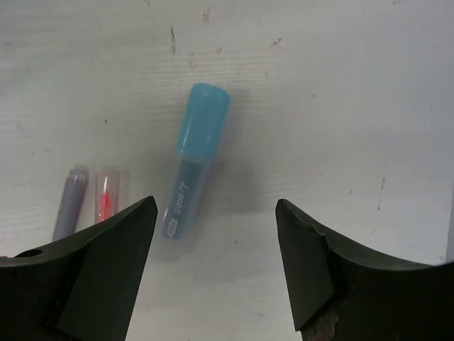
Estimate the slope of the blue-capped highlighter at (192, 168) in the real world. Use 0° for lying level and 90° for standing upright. 10°
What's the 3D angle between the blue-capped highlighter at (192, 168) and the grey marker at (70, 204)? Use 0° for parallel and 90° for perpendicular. 11°
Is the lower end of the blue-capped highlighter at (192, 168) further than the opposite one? yes
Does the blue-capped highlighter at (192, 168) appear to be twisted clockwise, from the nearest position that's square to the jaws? yes
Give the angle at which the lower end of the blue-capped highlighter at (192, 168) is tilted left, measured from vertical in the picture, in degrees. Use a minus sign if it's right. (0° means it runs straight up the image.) 15
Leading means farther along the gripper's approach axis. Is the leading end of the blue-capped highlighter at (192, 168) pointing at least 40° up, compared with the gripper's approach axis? yes
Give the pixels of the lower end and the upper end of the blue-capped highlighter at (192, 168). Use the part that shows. (171, 250) and (213, 86)
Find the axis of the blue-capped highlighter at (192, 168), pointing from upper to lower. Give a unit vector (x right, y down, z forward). (-0.28, 0.89, 0.37)
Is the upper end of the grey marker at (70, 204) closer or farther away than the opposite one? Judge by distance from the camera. closer
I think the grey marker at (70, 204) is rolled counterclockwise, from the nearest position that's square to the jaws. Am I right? no
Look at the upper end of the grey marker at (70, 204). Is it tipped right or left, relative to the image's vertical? right
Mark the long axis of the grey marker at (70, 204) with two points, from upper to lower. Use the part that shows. (80, 168) and (61, 242)
